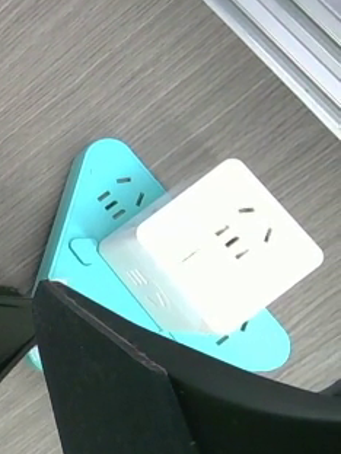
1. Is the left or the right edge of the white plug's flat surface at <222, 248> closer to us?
The left edge.
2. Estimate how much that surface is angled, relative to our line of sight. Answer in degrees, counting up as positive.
7
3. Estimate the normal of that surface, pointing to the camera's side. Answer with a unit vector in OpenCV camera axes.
x=0.35, y=-0.15, z=-0.92
